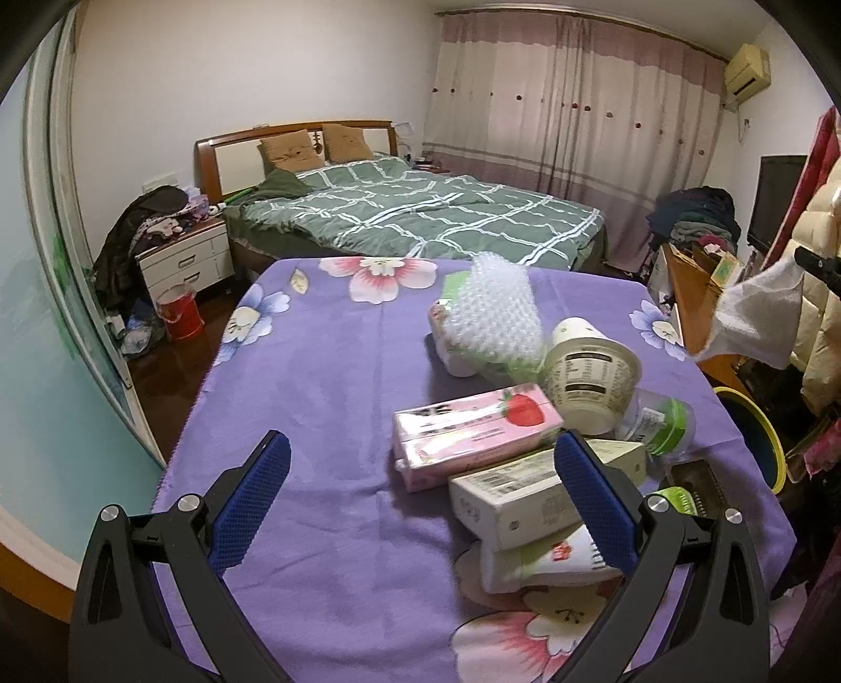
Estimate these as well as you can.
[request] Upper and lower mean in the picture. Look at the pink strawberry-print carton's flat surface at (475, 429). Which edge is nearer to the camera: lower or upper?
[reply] The lower edge.
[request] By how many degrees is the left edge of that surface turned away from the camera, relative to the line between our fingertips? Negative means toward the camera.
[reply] -2
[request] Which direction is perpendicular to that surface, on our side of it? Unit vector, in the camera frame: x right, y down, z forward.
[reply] [0.06, -0.75, -0.66]
